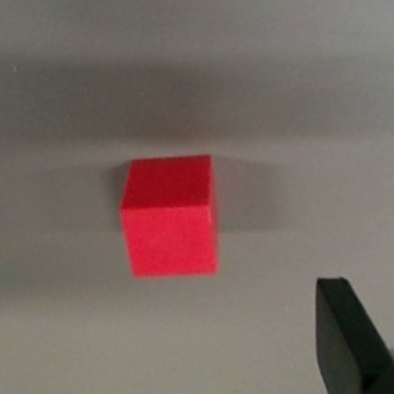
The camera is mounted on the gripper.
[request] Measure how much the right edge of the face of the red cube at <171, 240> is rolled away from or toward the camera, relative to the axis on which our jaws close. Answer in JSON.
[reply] {"direction": "toward", "degrees": 4}
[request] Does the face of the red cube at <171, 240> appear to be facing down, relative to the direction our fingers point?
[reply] yes
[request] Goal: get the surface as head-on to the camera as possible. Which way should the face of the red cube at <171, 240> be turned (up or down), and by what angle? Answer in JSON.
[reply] {"turn": "up", "degrees": 39}
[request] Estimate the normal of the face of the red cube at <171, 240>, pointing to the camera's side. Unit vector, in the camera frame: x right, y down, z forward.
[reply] x=-0.04, y=0.57, z=-0.82
